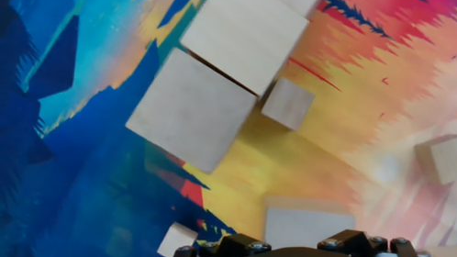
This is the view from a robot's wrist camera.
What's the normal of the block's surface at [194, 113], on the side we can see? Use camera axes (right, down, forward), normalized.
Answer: x=-0.03, y=-0.02, z=-1.00
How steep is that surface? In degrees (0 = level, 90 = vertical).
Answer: 1 degree
